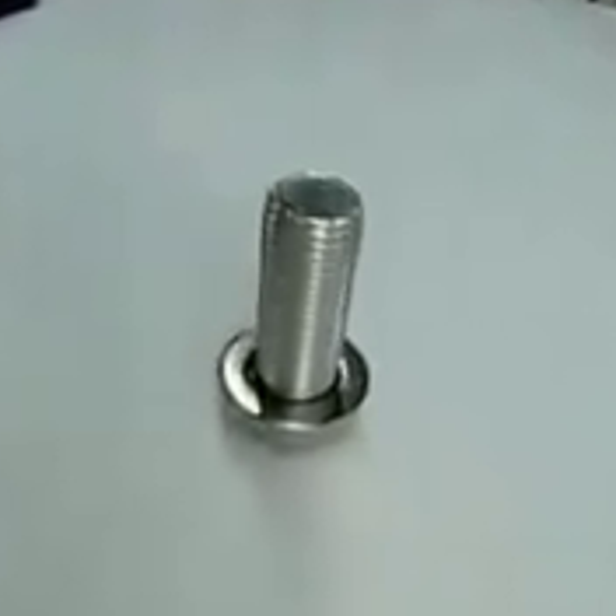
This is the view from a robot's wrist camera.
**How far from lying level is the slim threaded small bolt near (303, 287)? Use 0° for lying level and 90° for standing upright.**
88 degrees

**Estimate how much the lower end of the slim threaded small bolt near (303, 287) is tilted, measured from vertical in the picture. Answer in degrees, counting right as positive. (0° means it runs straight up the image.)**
-7

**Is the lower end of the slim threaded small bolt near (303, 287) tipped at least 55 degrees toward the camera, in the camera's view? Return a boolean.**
false

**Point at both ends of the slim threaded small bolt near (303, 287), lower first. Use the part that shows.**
(290, 401) and (316, 174)

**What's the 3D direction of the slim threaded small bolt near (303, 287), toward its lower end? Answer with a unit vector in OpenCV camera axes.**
(-0.10, 0.76, 0.65)

